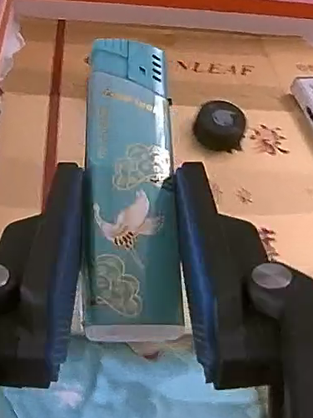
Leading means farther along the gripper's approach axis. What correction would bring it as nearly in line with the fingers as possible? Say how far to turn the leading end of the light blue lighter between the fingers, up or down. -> turn it 35° down
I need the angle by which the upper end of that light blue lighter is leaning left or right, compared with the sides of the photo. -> 2° left
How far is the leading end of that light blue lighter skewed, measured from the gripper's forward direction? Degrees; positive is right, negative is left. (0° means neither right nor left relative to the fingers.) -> -2
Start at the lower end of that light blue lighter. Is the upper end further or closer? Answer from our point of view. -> further
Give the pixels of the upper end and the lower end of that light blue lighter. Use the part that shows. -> [127, 37] and [135, 341]
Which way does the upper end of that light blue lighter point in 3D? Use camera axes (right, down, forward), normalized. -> x=-0.05, y=-0.93, z=0.36
